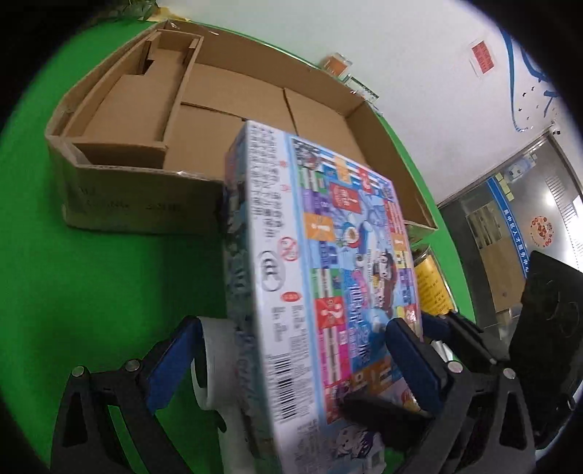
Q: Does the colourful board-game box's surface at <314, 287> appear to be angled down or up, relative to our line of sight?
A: up
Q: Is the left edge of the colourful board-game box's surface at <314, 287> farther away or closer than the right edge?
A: closer
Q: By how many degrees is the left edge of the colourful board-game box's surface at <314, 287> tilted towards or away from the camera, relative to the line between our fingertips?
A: towards the camera by 32°
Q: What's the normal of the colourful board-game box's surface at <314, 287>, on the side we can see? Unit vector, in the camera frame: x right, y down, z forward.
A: x=0.54, y=-0.30, z=-0.79
